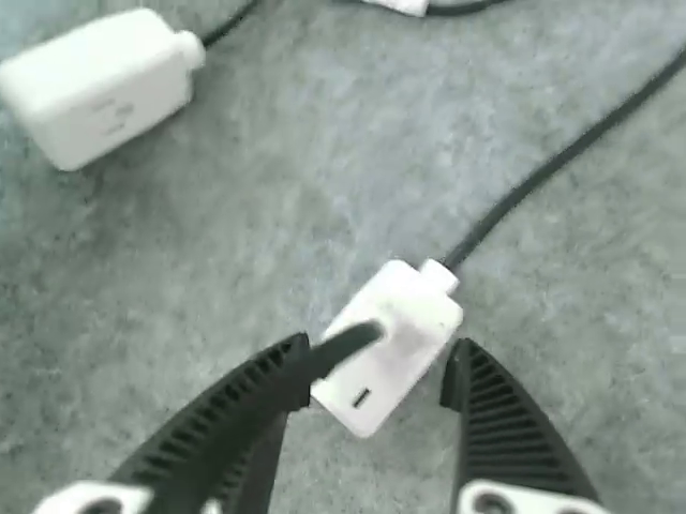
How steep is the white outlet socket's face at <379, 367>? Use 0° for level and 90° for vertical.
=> 1°
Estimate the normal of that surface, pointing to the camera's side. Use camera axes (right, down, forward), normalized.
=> (0.04, -0.04, -1.00)
